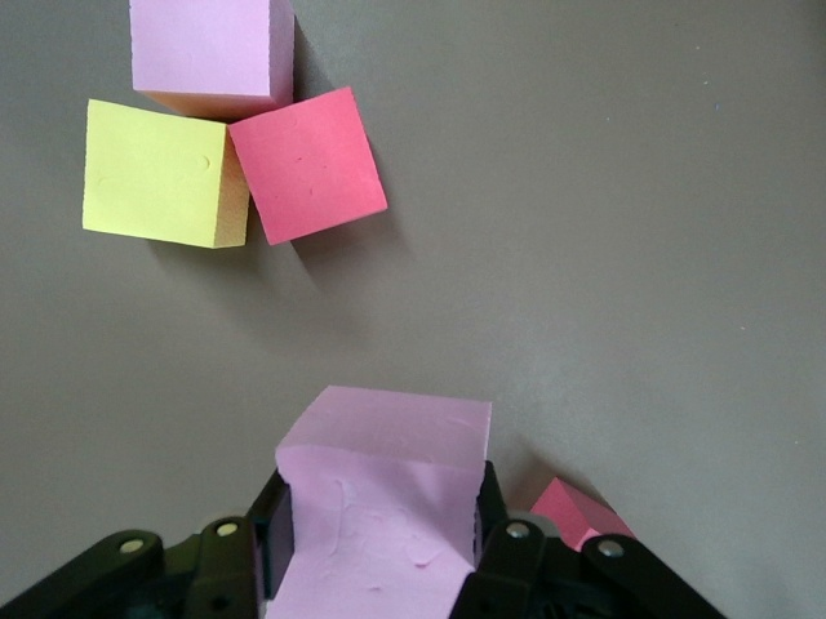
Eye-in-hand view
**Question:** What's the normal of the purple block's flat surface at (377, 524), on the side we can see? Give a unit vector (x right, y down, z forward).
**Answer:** [-0.12, 0.11, -0.99]

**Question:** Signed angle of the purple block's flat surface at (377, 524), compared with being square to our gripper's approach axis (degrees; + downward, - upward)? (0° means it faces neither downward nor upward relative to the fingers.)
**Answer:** 2

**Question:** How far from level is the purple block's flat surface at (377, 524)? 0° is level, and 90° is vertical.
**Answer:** 12 deg

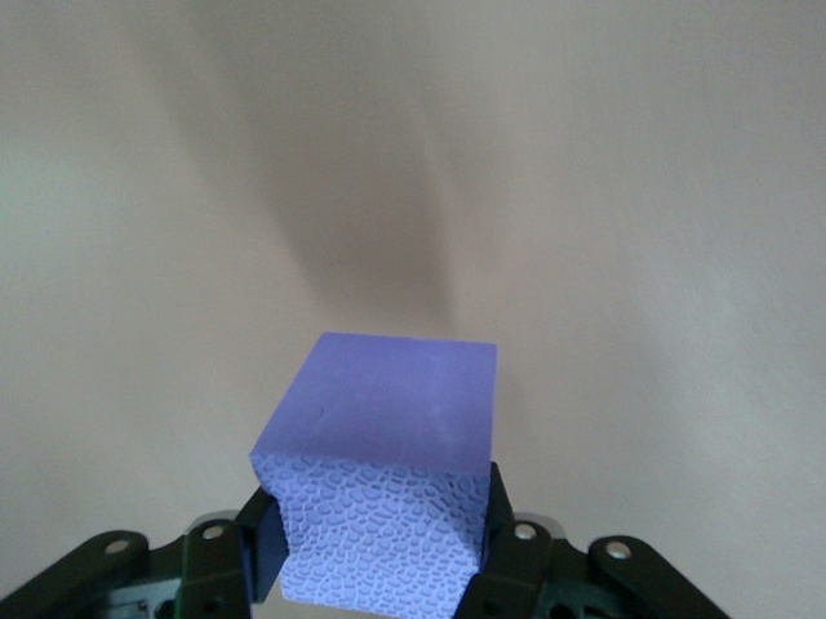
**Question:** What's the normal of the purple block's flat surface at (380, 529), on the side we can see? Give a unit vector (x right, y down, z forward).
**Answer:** [-0.14, 0.44, -0.89]

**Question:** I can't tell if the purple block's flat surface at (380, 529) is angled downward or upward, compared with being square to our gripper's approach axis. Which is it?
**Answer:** downward

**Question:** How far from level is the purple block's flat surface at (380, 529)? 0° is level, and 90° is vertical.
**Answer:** 7 deg

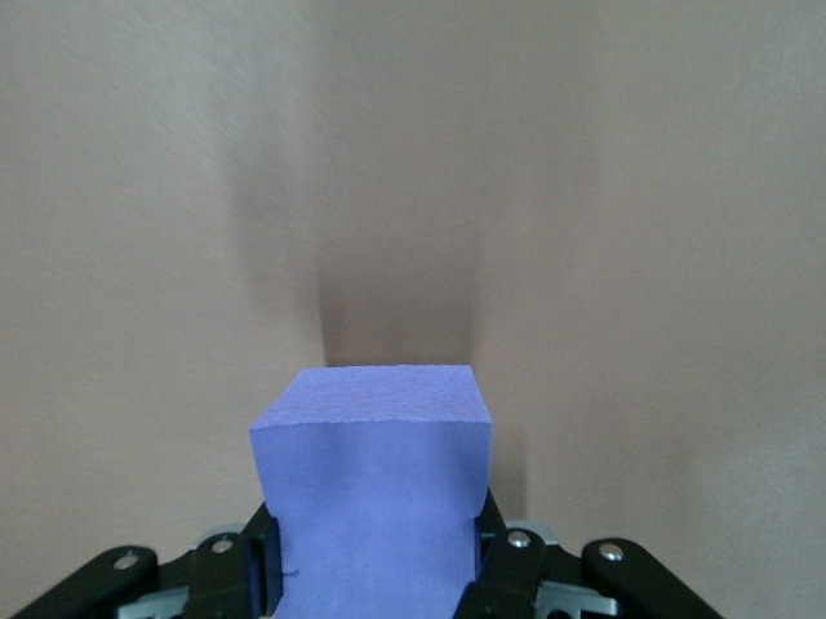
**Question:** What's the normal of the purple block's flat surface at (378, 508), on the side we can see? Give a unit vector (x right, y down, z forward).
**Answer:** [0.02, 0.20, -0.98]

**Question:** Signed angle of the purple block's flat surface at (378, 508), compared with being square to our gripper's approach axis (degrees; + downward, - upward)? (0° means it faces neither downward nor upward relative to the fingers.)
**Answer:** 5

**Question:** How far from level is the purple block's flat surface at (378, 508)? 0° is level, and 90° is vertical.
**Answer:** 6 deg

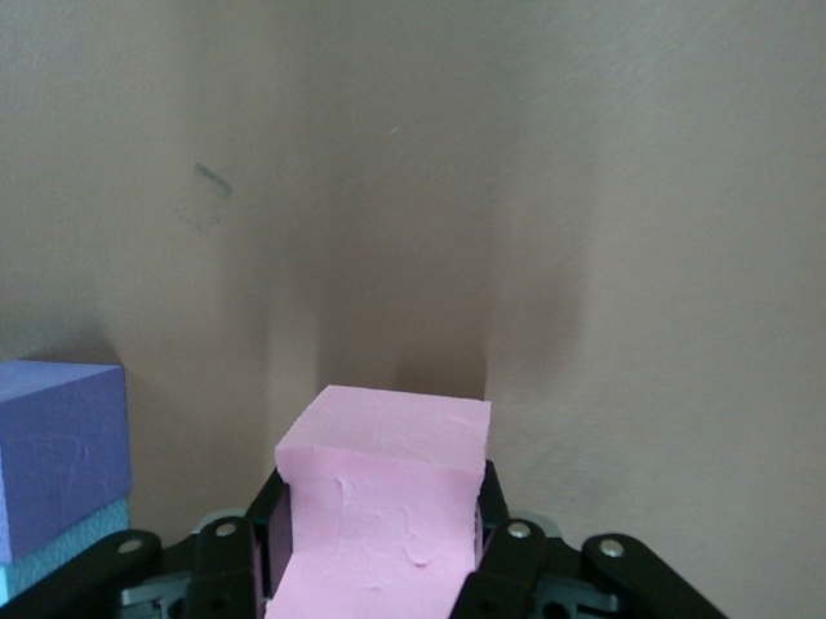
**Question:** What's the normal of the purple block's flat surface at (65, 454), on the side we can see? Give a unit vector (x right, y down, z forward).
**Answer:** [0.98, 0.02, -0.19]

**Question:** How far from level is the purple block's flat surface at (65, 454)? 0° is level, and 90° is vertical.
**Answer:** 90 deg

